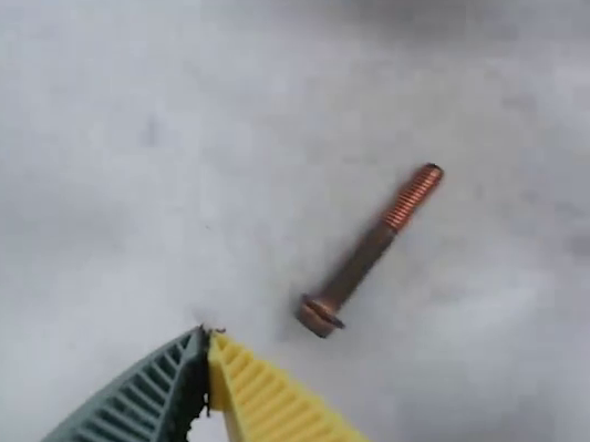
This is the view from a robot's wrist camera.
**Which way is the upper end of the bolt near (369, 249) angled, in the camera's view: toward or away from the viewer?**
away

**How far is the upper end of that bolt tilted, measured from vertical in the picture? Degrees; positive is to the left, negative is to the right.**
-39

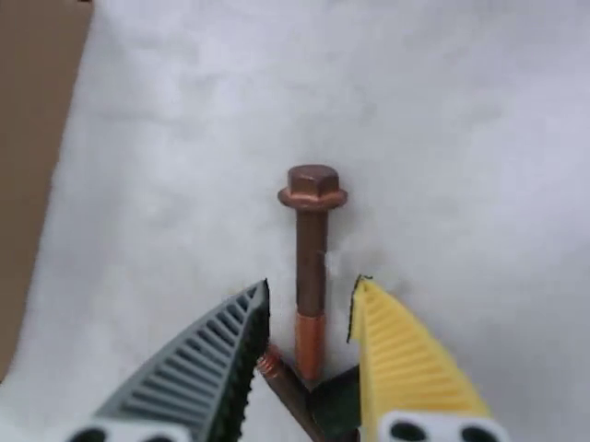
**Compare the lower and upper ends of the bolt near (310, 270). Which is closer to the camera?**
upper

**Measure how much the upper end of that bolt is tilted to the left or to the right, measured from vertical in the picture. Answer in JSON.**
{"direction": "right", "degrees": 1}

